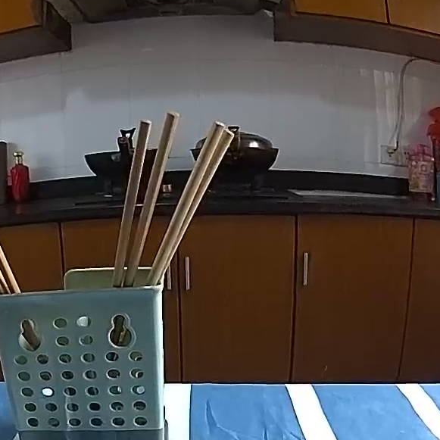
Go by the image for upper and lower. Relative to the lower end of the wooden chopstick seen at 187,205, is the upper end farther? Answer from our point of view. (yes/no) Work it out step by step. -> Ends: upper 225,125; lower 151,286
Axis, lower to upper (right, down, forward): [0.43, -0.88, -0.23]
Result: no
